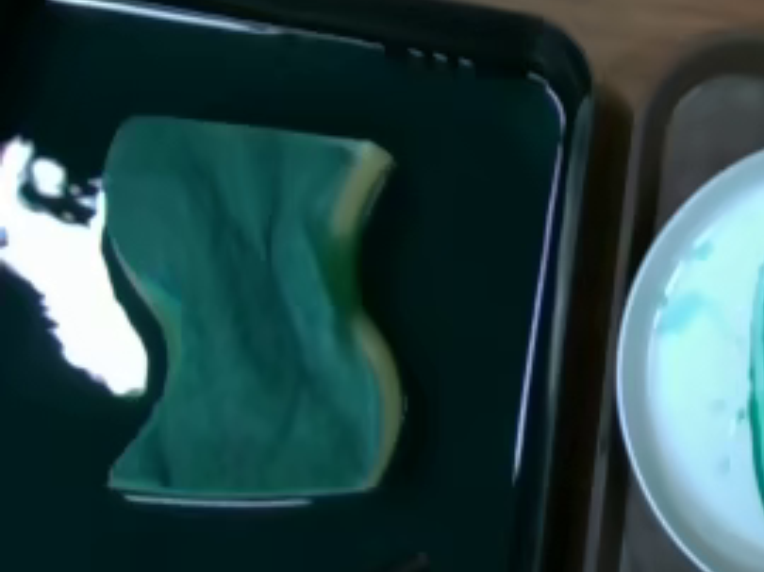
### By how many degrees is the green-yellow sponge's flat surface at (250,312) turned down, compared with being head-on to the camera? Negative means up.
-7

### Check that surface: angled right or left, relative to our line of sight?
left

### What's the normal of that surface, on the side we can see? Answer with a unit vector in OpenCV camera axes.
x=-0.12, y=-0.14, z=-0.98

